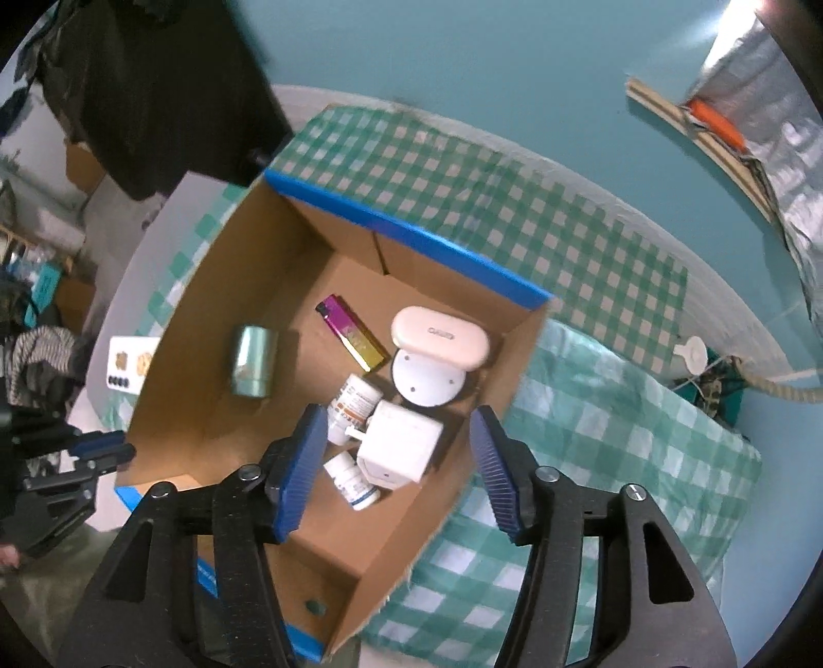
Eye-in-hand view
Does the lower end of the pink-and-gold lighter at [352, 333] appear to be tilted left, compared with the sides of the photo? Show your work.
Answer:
Ends: lower [380, 367]; upper [325, 298]
Result: no
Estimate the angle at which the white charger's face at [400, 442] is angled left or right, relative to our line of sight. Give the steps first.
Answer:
Normal (right, down, forward): (-0.09, -0.20, -0.98)
Result: 7 degrees left
